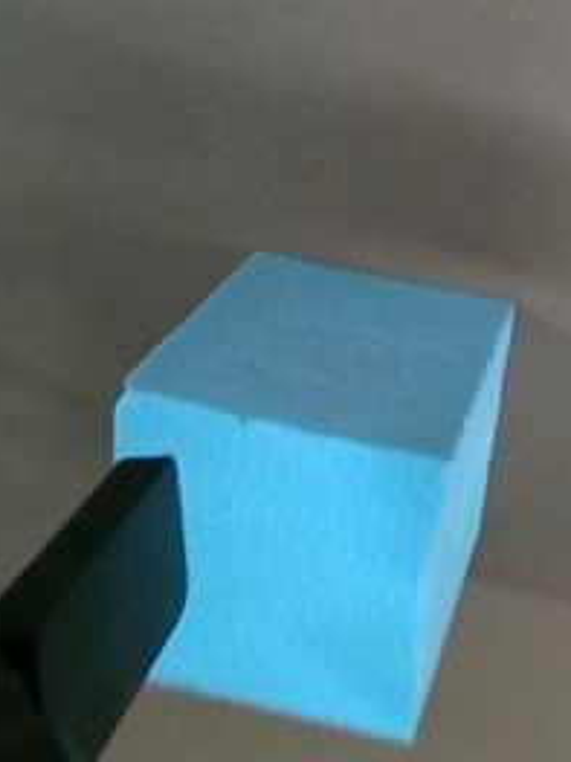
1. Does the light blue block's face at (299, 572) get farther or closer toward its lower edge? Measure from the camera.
Farther
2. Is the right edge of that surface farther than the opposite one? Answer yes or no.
No
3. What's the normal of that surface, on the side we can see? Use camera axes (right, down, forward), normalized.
[-0.32, 0.42, -0.85]
